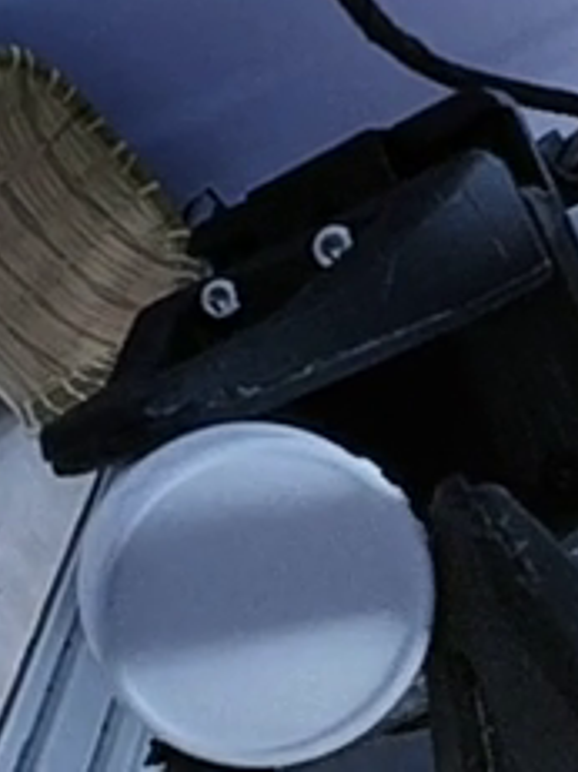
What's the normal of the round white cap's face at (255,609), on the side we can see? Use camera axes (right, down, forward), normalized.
x=0.03, y=-0.01, z=-1.00
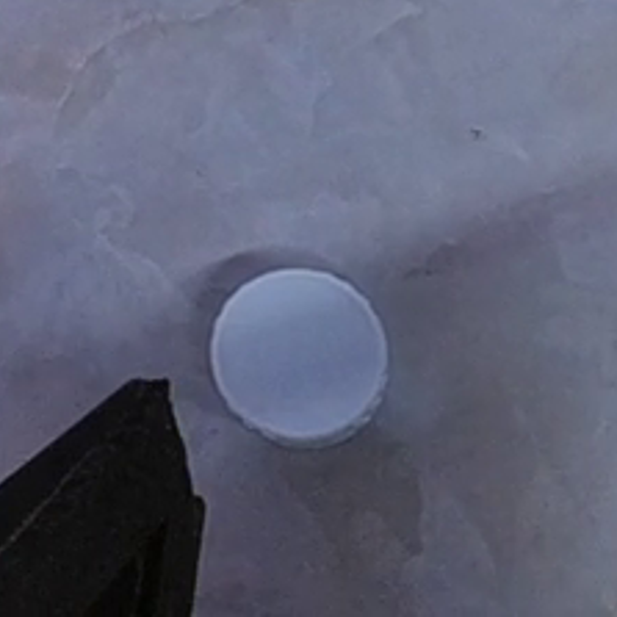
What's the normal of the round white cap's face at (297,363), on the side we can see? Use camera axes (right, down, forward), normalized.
x=-0.05, y=-0.18, z=-0.98
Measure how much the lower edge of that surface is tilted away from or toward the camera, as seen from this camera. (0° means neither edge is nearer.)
7° toward the camera.
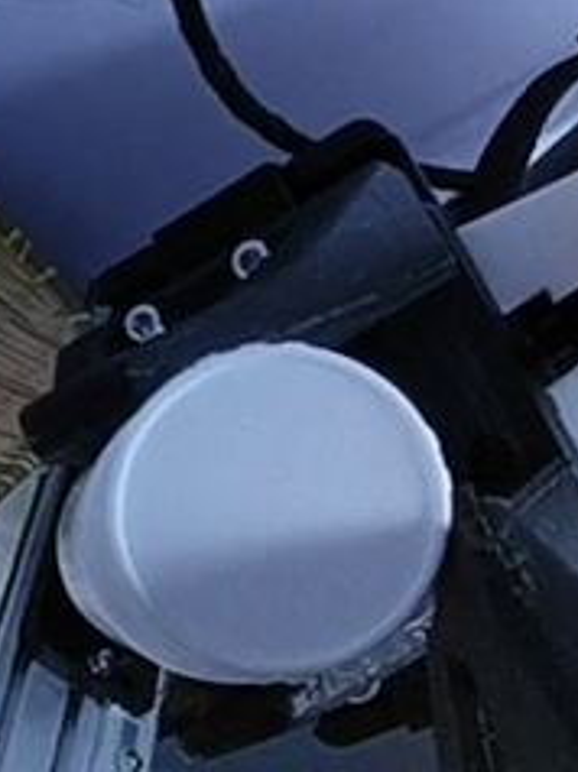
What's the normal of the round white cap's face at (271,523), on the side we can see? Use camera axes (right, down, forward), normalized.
x=0.09, y=-0.23, z=-0.97
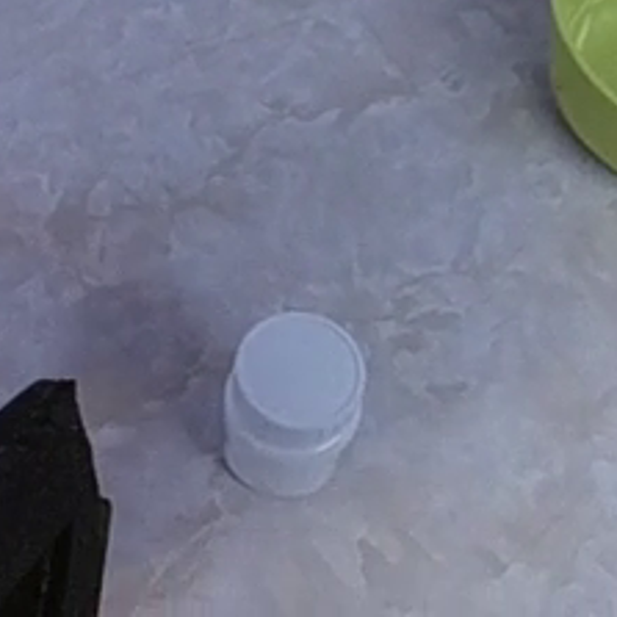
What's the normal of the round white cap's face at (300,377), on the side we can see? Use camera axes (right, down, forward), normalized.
x=0.12, y=-0.36, z=-0.93
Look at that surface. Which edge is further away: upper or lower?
The upper edge.
